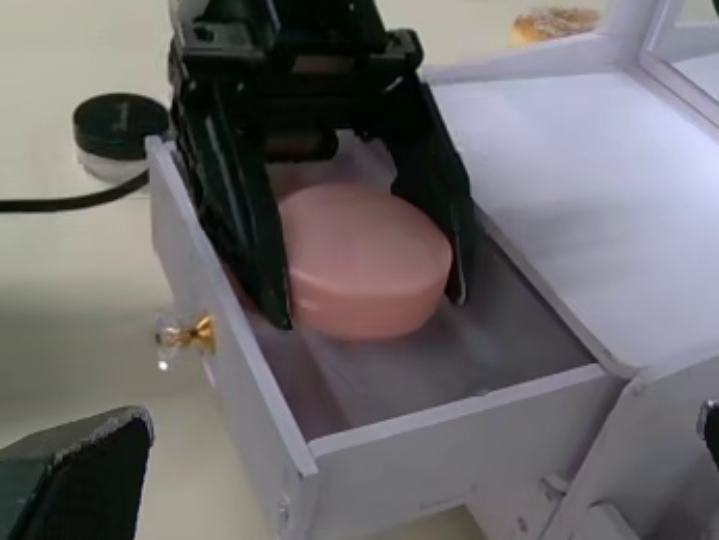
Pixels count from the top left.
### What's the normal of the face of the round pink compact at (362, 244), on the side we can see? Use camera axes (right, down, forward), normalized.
x=0.23, y=-0.69, z=-0.68

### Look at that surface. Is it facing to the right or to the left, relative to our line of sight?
To the right

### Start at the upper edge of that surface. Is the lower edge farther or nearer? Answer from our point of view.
Nearer

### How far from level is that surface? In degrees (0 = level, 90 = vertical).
7°

